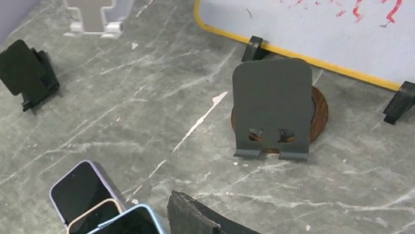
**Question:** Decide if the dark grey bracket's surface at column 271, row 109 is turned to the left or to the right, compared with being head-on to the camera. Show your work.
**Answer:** Normal (right, down, forward): (-0.27, 0.42, -0.87)
Result: Left.

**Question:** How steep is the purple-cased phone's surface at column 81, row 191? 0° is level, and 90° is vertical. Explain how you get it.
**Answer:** Normal (right, down, forward): (-0.24, -0.54, -0.81)
Up: (-0.21, -0.53, -0.82)
Result: 2 deg.

